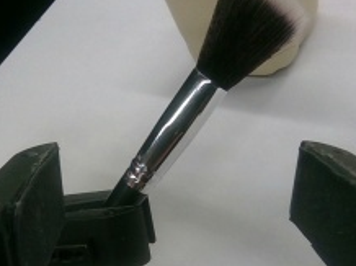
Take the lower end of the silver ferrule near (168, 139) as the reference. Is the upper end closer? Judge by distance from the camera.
Yes
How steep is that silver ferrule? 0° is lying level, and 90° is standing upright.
22 degrees
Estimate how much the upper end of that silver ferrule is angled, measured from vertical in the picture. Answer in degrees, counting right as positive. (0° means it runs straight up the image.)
36
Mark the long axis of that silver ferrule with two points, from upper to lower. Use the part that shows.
(210, 80) and (127, 196)
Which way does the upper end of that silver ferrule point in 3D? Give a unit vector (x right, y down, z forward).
x=0.58, y=-0.80, z=-0.16
